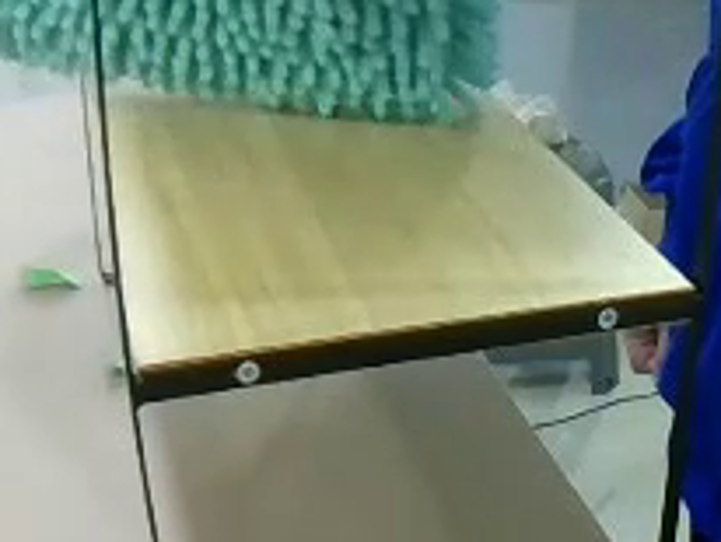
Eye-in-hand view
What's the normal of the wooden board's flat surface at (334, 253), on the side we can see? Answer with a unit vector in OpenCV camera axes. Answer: x=-0.01, y=-0.90, z=-0.44
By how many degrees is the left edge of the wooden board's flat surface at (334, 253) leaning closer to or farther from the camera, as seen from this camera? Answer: farther by 3 deg
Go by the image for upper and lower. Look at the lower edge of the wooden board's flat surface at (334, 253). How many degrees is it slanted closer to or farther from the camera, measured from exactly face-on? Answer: closer by 65 deg
